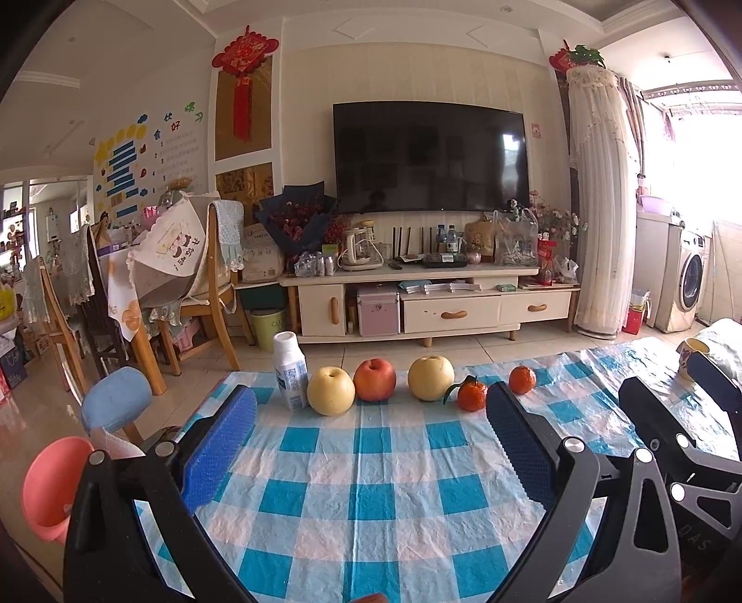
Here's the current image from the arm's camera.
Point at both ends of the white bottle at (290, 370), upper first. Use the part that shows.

(283, 331) and (298, 410)

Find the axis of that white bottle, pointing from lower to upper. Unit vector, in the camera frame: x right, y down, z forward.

x=-0.06, y=-0.98, z=-0.21

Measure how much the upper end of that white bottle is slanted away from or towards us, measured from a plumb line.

away by 6°

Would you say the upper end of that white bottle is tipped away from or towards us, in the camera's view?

towards

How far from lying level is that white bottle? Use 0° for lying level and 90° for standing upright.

84°

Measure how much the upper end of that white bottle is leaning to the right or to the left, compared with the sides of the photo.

left by 10°

